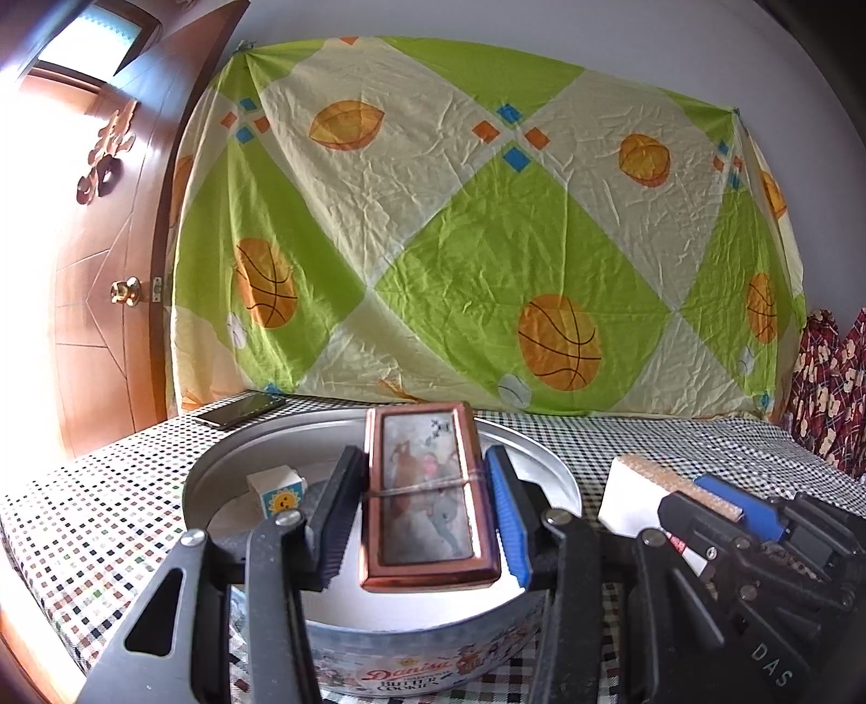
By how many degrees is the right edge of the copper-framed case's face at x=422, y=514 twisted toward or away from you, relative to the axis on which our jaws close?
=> 2 deg toward
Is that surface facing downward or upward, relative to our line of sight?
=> Up
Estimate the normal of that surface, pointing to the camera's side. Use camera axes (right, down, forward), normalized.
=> [0.00, -0.76, -0.64]
